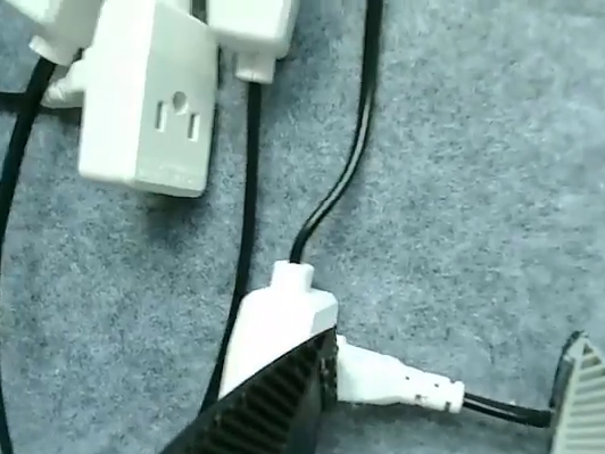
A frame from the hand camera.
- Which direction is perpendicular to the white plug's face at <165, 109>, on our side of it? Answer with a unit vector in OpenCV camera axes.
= x=0.83, y=0.10, z=-0.55
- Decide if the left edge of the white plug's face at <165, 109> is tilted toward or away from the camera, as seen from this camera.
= toward the camera
